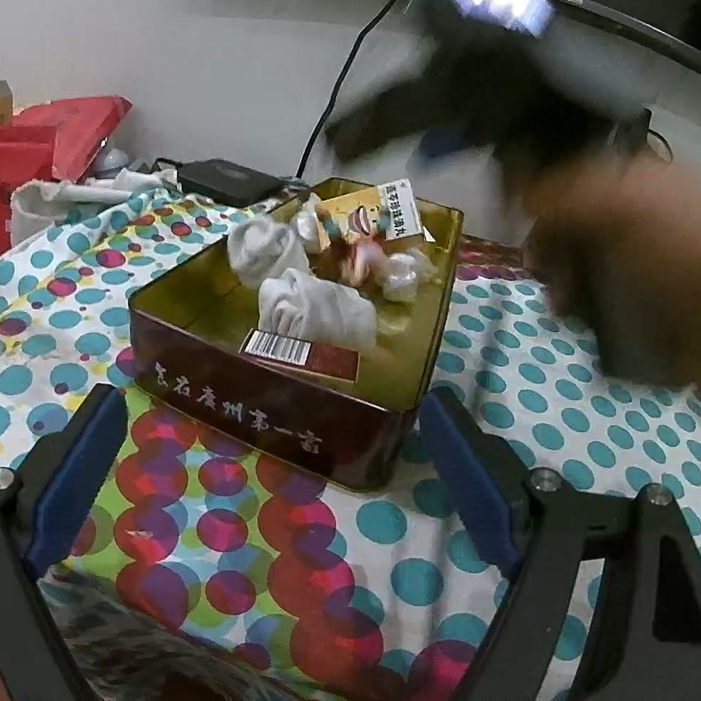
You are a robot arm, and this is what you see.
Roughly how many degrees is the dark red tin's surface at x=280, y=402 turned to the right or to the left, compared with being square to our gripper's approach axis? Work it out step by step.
Normal (right, down, forward): (-0.28, 0.52, -0.81)
Fingers: (-0.18, -0.44, 0.88)
Result: 26° left
